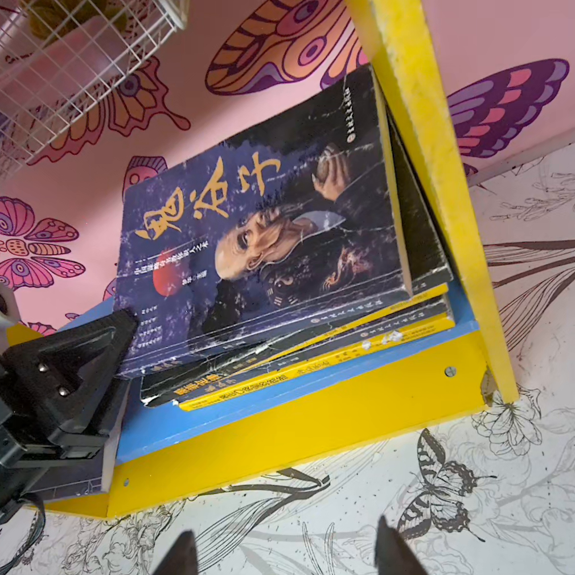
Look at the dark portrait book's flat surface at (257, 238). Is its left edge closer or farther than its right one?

Farther

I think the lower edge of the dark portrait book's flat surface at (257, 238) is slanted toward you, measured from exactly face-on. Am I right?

Yes

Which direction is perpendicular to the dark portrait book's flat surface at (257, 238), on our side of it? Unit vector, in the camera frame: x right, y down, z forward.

[-0.46, -0.40, -0.80]

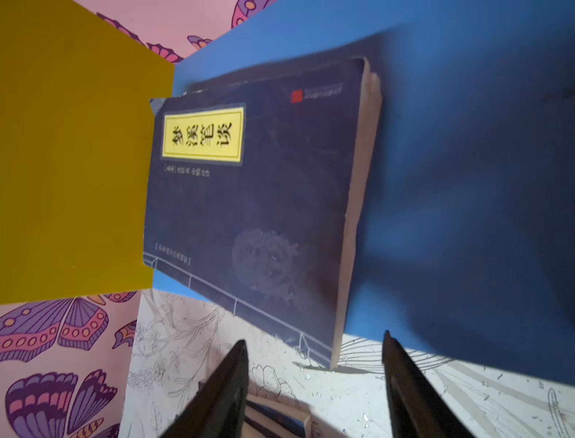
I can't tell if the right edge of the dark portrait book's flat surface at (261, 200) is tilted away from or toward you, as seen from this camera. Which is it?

Toward

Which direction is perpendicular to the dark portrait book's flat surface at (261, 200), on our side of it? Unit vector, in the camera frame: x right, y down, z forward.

[-0.64, -0.02, -0.76]

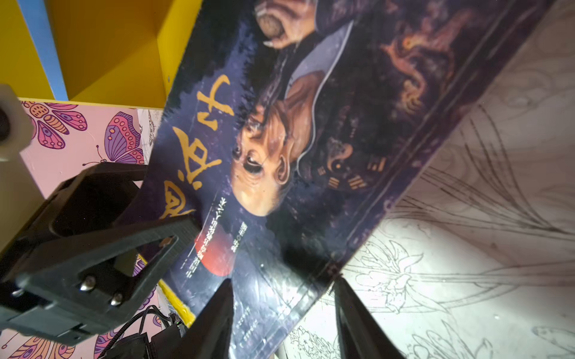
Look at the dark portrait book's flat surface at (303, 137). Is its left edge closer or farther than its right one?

Farther

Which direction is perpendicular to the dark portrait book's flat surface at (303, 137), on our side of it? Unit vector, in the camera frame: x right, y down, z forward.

[-0.50, 0.13, -0.85]

